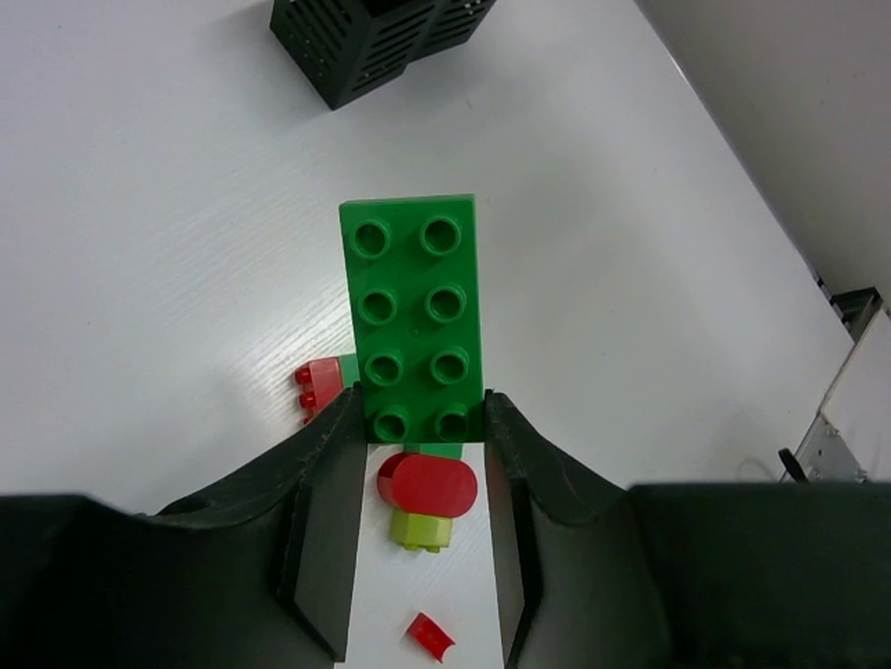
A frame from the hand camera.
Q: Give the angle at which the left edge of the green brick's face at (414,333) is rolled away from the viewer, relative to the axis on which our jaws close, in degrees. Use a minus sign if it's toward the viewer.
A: 2
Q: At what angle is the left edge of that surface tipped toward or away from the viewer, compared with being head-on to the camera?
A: 6 degrees away
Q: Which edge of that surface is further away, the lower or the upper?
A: lower
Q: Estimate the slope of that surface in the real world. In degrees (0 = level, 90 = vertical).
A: 39 degrees
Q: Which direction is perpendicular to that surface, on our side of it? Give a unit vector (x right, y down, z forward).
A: (-0.04, 0.31, -0.95)
